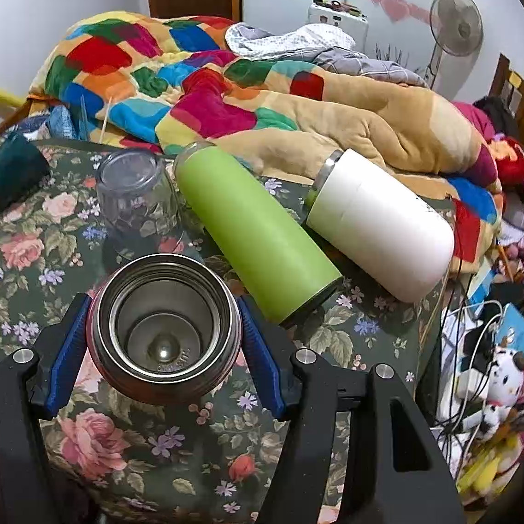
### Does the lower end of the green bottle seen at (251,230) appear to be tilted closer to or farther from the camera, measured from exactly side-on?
Closer.

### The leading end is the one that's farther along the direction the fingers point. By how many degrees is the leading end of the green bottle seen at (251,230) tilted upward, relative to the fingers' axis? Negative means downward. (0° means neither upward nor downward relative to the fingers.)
35

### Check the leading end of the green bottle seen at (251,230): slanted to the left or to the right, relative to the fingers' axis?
Left.

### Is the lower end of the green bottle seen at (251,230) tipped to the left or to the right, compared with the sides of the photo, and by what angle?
Right by 39°.

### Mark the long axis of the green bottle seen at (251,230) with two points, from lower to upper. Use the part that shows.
(313,312) and (183,150)

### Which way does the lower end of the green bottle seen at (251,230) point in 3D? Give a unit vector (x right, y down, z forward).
(0.58, 0.75, -0.32)

